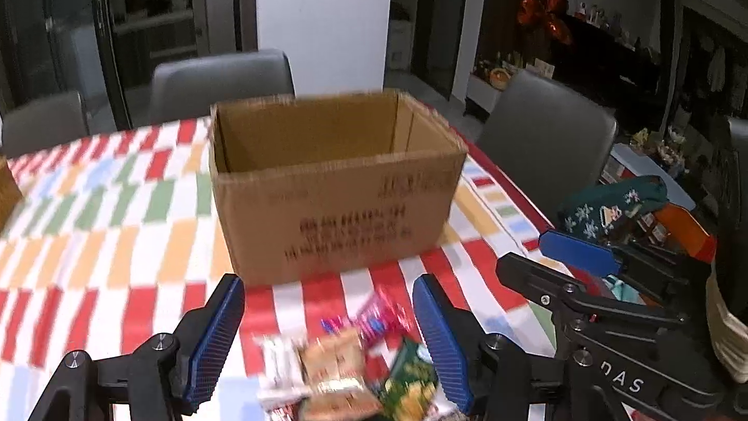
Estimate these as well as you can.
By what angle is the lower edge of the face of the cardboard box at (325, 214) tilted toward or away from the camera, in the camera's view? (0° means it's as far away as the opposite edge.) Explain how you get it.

Normal (right, down, forward): (0.36, 0.67, -0.65)
Result: 44 degrees away

